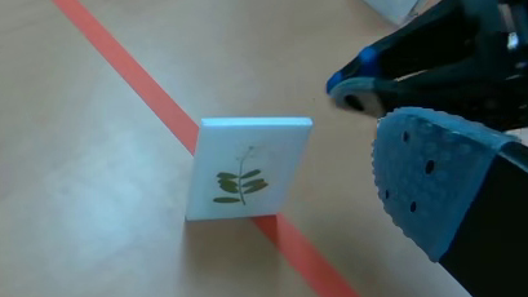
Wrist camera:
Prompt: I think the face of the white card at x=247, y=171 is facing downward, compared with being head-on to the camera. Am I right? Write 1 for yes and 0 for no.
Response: 1

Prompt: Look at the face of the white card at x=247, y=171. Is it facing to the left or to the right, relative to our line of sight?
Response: right

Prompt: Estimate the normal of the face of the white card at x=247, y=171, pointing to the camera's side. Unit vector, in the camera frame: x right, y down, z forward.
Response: (0.28, 0.73, -0.63)

